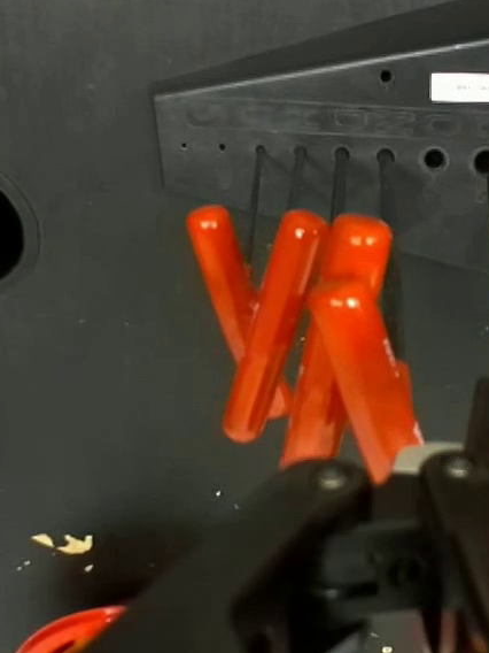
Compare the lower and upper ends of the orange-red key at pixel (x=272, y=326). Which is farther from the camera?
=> The lower end
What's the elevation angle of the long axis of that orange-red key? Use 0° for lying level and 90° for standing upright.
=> 0 degrees
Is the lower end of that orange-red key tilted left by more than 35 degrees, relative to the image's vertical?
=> Nope
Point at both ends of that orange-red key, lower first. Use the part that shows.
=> (x=239, y=441) and (x=305, y=210)
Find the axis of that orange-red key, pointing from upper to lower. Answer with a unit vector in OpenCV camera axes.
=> [-0.22, 0.83, 0.51]
